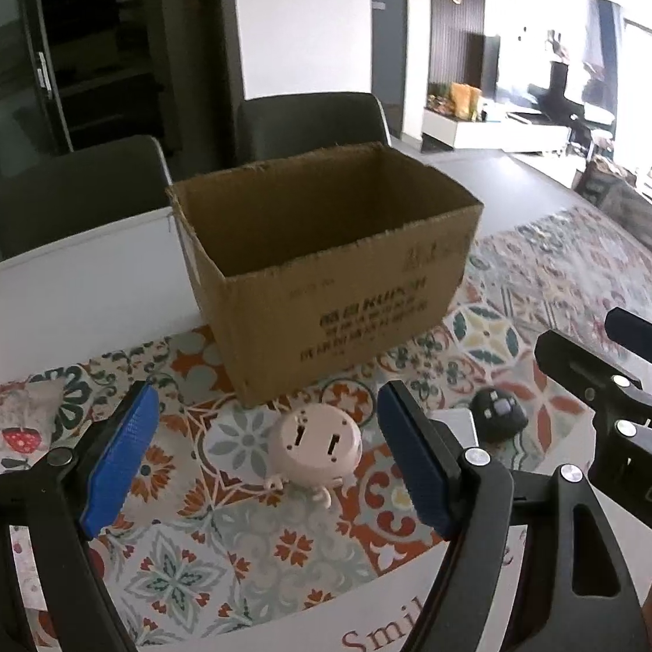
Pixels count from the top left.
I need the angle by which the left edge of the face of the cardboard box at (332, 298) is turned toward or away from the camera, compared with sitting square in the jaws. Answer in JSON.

{"direction": "toward", "degrees": 22}

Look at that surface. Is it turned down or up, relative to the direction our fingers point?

down

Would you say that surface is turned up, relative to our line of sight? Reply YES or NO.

NO

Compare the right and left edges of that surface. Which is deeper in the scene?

right

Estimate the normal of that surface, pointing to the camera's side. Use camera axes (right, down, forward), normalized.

(0.48, 0.68, -0.56)

